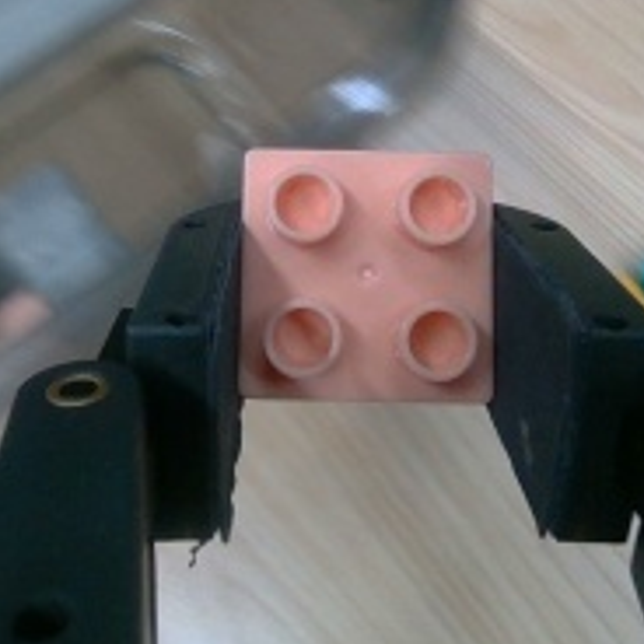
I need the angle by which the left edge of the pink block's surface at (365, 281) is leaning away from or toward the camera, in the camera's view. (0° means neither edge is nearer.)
4 deg toward
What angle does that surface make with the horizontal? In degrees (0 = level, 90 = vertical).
15 deg
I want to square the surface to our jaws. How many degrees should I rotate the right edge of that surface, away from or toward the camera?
Turn it 2 deg away from the camera
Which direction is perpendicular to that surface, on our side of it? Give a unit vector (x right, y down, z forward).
[0.01, 0.02, -1.00]
